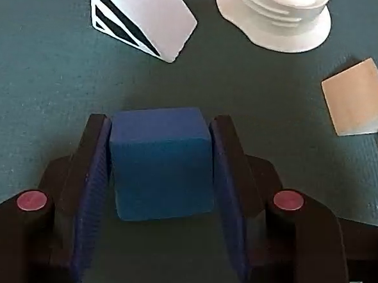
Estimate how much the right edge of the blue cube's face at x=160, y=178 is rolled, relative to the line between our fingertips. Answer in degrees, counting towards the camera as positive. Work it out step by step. Normal (right, down, forward): (0.14, 0.48, -0.86)
Line between the fingertips: (1.00, -0.01, 0.08)
Result: -4
